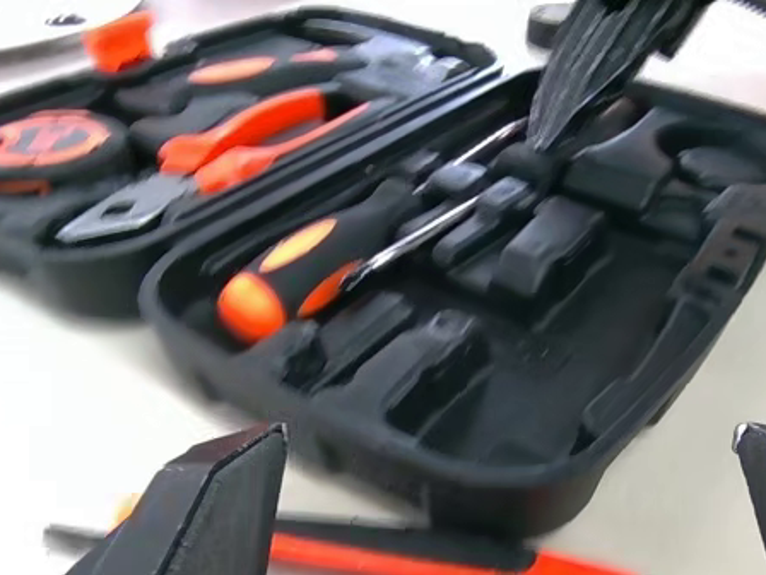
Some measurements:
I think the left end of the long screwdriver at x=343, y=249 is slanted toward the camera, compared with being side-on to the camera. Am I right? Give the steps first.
Ends: left x=225, y=325; right x=460, y=174
Axis, right to left (right, down, forward): (-0.65, 0.47, -0.60)
Result: yes
